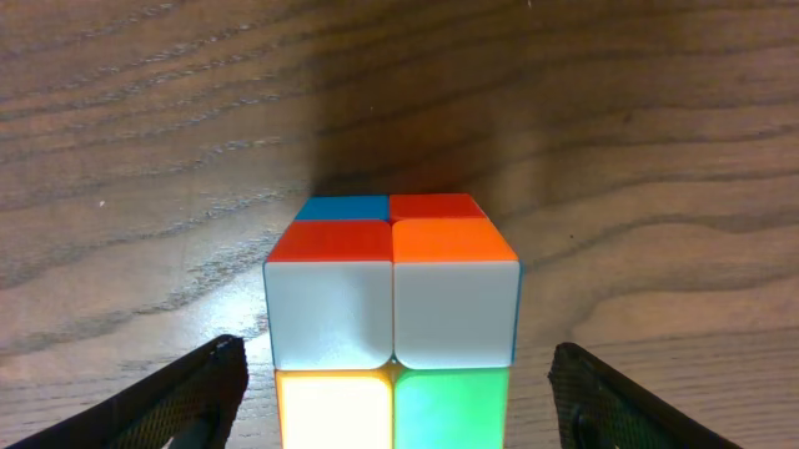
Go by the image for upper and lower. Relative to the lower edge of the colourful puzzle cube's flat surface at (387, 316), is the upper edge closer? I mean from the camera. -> Yes.
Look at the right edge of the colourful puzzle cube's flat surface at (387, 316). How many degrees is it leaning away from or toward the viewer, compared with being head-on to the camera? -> Away from the viewer by 2°.
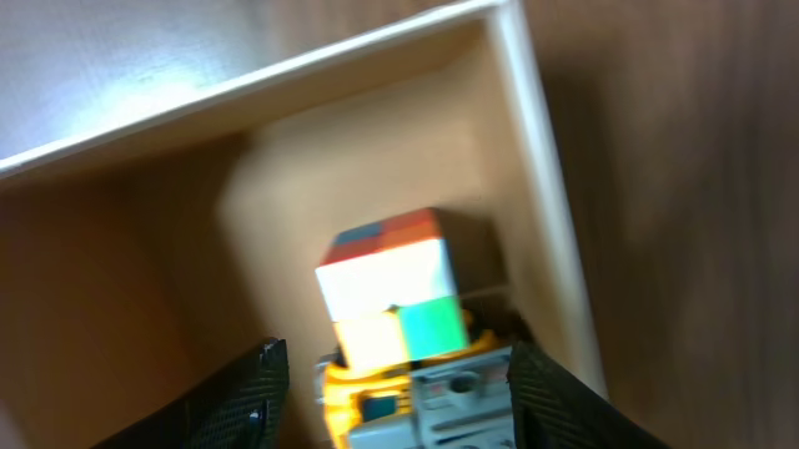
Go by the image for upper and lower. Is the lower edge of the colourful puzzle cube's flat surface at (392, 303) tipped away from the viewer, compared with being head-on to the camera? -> Yes.
